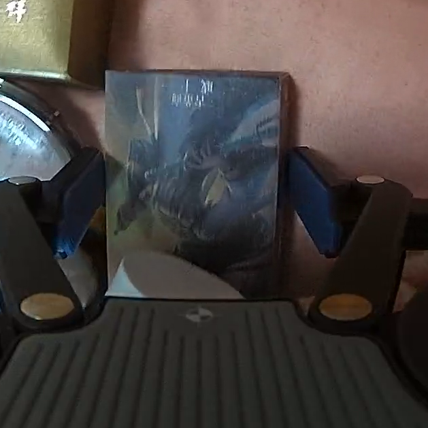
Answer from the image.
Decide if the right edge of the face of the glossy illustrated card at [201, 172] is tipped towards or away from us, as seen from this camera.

Towards

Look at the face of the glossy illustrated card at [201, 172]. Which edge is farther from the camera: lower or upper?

Lower

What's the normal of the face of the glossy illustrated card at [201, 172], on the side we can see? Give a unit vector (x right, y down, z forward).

(-0.15, 0.26, -0.95)

